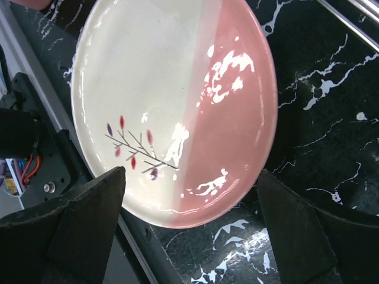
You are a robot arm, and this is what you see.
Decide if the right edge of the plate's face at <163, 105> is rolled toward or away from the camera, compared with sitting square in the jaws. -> toward the camera
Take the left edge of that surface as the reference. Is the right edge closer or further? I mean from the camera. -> closer
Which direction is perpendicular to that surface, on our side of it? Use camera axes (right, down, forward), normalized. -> (-0.51, 0.13, -0.85)
